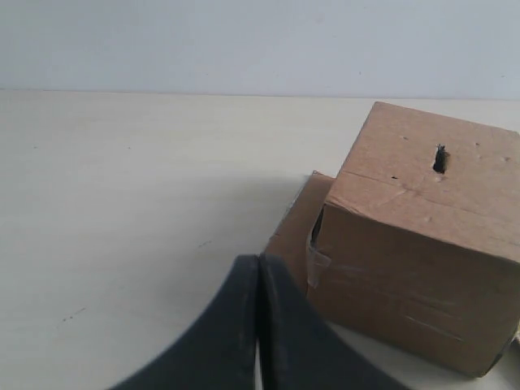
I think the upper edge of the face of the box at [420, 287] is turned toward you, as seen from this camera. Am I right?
Yes.
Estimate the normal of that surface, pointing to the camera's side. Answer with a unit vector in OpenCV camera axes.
(-0.38, 0.55, -0.75)
